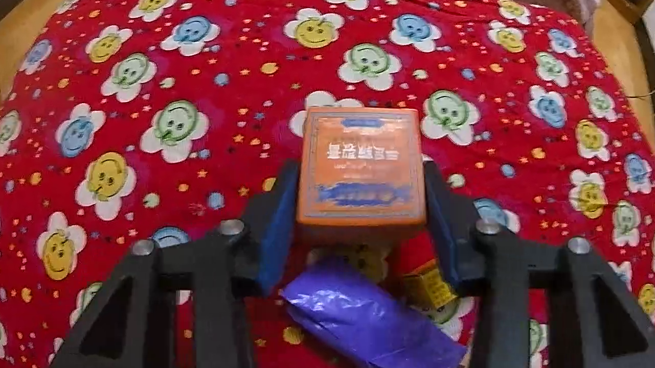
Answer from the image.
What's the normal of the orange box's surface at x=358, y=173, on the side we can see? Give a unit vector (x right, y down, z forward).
[-0.06, -0.36, -0.93]
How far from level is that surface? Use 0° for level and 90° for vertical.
7 degrees
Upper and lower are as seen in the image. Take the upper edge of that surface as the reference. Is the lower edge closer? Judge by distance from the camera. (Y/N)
Y
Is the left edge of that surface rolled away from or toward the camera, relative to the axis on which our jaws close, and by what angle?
1 degree toward the camera
